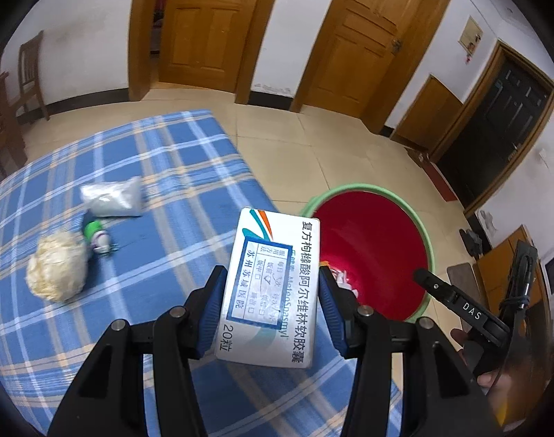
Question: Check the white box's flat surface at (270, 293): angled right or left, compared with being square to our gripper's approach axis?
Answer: right

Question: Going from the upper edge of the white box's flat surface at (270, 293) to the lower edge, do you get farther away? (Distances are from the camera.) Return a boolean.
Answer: false

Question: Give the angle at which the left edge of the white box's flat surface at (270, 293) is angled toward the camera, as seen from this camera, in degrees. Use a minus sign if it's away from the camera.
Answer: 6

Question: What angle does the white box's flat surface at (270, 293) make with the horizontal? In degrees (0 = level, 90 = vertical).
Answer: 10°

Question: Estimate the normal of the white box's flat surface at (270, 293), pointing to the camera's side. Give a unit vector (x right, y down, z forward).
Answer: (0.13, -0.47, -0.87)

